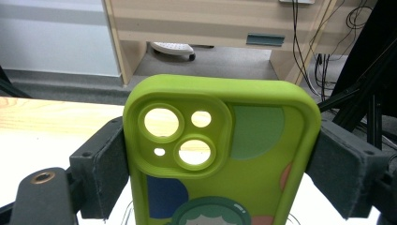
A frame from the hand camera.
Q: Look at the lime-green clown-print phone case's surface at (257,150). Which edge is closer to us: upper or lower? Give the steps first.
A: Normal (right, down, forward): [0.03, 0.38, -0.93]
Result: Upper.
